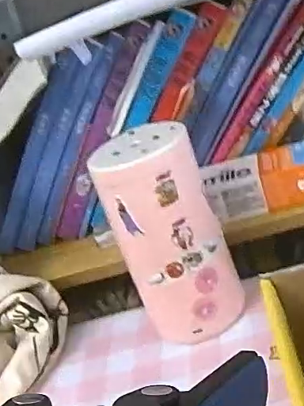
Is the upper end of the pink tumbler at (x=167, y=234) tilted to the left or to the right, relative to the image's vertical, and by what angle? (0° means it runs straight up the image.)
20° left
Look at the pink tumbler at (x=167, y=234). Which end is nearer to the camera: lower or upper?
upper
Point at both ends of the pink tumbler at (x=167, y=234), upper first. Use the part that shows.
(x=132, y=128) and (x=208, y=338)
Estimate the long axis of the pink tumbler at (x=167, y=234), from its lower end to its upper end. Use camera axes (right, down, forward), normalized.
(-0.32, -0.88, -0.36)
